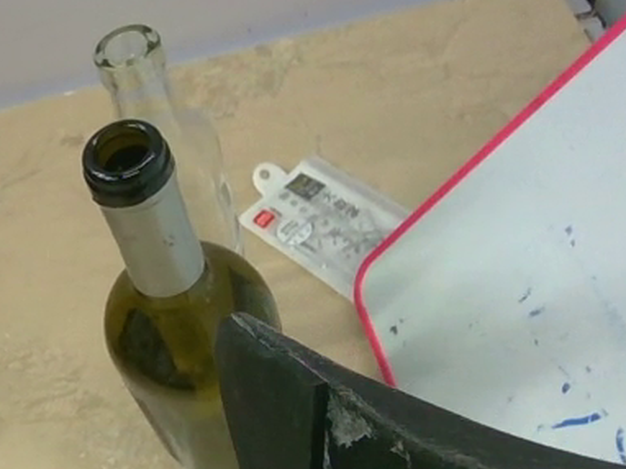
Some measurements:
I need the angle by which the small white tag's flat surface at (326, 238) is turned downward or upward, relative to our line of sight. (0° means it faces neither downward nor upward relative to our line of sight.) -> 36° up
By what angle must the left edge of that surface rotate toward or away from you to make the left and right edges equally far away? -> Turn it 4° toward me
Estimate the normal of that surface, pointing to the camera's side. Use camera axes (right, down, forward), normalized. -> x=-0.07, y=-0.59, z=-0.80
